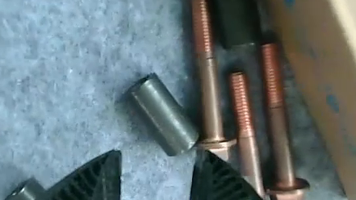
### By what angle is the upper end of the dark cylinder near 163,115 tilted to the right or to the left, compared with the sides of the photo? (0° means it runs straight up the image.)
34 degrees to the left.

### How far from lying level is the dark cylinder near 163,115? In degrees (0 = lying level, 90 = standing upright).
0 degrees.

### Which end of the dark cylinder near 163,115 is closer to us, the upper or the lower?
The upper end.

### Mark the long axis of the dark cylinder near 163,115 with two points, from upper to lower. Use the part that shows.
139,80 and 187,150

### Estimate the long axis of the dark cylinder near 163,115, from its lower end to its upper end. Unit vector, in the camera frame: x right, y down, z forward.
(-0.55, -0.82, -0.18)

